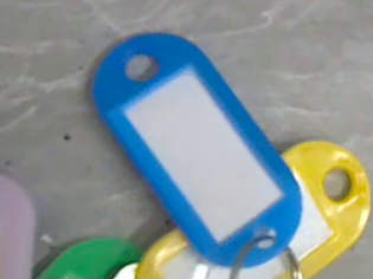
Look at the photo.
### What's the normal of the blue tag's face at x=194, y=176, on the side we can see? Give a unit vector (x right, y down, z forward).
x=-0.10, y=-0.30, z=-0.95

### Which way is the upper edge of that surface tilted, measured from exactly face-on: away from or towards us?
Away

